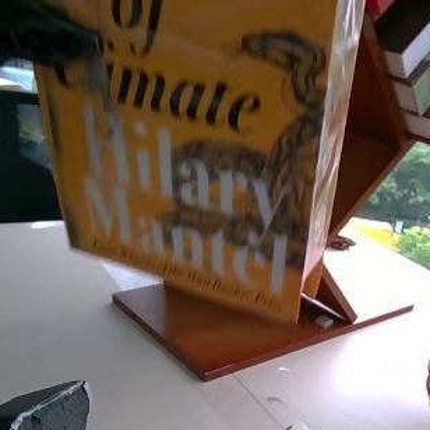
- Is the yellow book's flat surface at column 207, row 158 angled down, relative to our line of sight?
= yes
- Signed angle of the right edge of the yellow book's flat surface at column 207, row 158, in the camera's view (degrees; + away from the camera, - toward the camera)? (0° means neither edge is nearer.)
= -30
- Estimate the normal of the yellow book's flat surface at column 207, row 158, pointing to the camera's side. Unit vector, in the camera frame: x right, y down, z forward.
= [-0.44, 0.47, -0.76]
